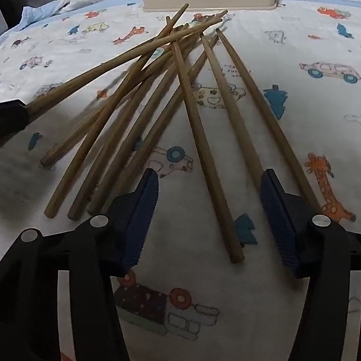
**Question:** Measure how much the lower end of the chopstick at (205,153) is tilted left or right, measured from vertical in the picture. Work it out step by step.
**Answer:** Ends: lower (238,262); upper (173,42)
Result: right by 16 deg

